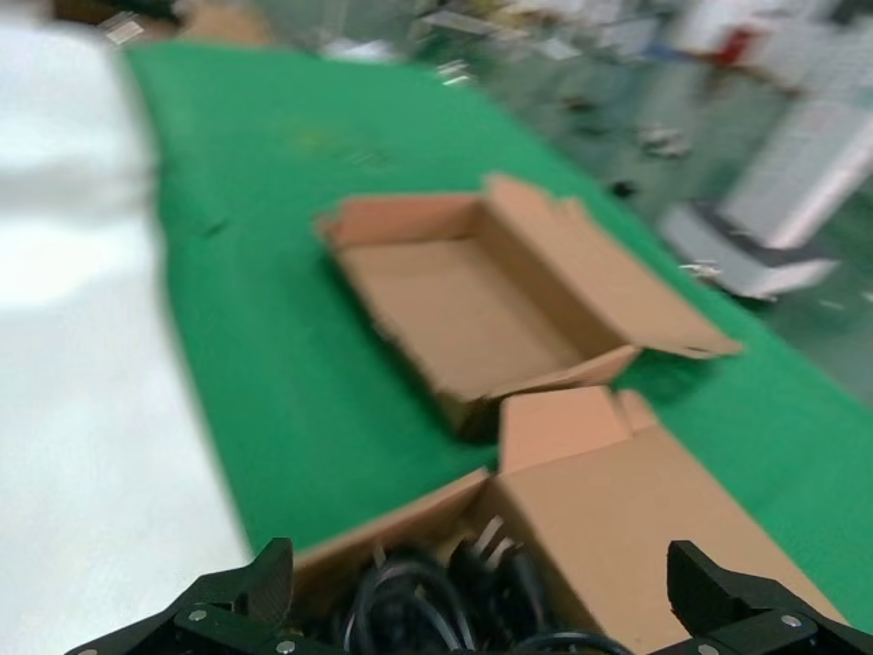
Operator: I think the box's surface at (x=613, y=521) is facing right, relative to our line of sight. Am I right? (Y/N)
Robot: Y
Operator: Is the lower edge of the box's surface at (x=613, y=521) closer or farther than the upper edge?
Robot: Closer
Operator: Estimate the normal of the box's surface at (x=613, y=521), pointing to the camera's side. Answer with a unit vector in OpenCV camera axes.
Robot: x=0.46, y=-0.73, z=-0.51
